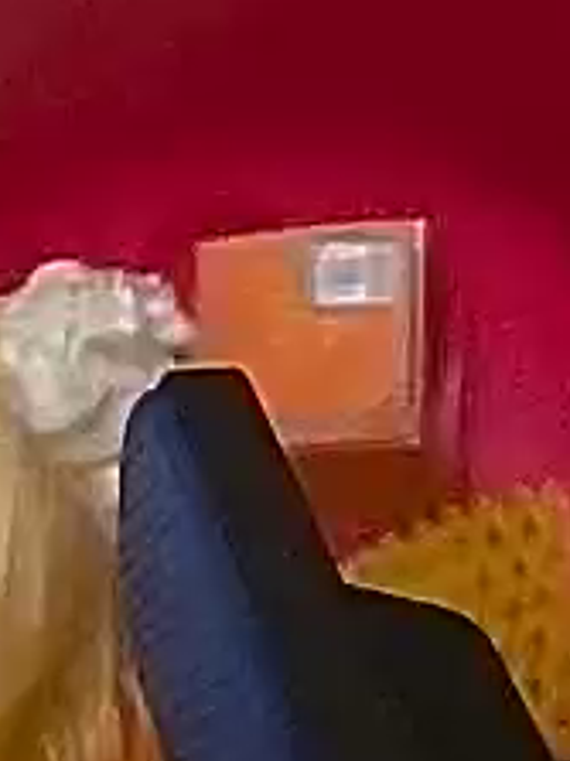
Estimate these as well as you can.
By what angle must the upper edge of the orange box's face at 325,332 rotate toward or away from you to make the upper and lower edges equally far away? Turn it toward me by 17 degrees
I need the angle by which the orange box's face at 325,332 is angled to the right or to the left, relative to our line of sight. Left by 14 degrees
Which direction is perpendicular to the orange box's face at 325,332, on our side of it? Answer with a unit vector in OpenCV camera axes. x=-0.25, y=-0.27, z=-0.93
